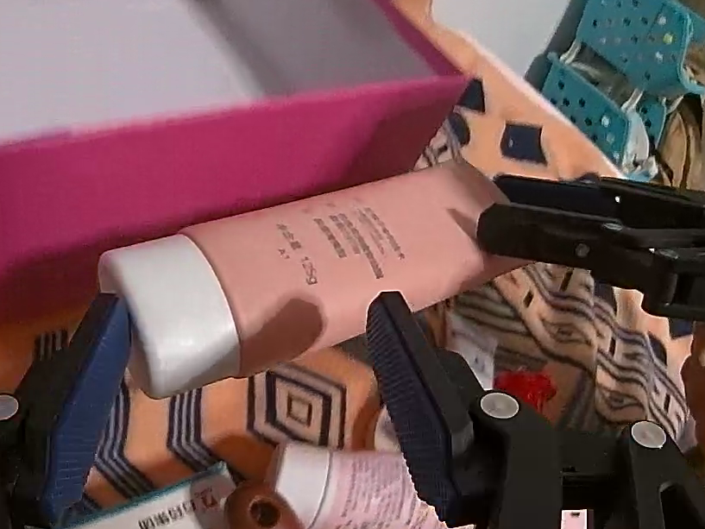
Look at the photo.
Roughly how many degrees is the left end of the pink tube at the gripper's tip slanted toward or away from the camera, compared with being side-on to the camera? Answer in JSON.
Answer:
{"direction": "toward", "degrees": 44}
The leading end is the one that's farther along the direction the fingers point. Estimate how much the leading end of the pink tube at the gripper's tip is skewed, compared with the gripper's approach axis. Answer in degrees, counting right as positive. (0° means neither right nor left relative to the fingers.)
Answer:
55
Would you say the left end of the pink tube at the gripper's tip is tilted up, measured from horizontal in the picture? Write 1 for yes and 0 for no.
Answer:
0
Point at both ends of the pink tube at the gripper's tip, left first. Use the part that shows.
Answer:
<117, 340> and <502, 193>
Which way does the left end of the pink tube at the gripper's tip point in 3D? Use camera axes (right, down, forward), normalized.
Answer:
x=-0.70, y=0.28, z=-0.66
